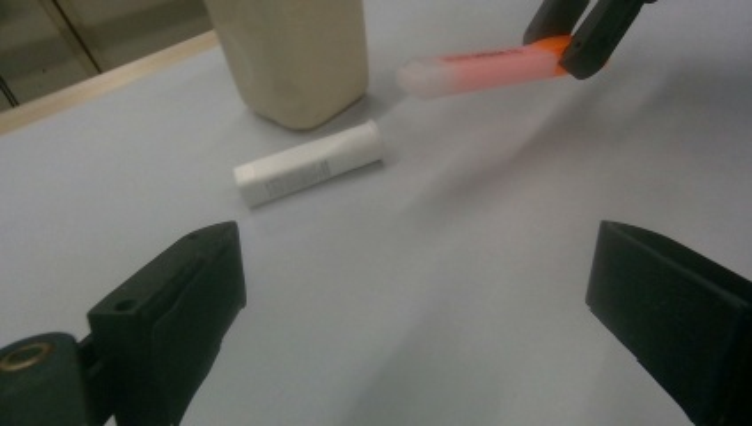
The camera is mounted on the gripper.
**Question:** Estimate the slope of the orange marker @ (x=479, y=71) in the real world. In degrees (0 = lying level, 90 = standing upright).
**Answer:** 7 degrees.

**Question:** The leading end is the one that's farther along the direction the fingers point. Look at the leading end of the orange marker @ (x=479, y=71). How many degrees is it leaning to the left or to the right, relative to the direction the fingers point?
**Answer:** 69 degrees to the right.

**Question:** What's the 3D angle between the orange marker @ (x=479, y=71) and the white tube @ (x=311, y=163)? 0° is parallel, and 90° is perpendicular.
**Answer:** 10 degrees.

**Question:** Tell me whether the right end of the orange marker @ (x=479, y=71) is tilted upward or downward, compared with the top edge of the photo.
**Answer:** Upward.

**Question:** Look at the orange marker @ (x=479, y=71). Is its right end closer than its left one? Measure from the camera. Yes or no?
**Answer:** No.

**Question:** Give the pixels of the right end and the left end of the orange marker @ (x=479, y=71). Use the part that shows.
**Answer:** (x=570, y=58) and (x=398, y=83)

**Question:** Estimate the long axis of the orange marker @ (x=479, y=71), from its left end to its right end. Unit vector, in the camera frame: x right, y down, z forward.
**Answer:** [0.92, -0.24, 0.30]

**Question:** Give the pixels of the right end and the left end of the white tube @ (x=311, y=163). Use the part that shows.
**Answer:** (x=381, y=139) and (x=239, y=188)

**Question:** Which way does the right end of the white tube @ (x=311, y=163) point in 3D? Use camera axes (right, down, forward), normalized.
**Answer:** [0.92, -0.35, 0.17]

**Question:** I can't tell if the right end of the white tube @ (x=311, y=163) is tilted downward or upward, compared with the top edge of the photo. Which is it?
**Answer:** Upward.

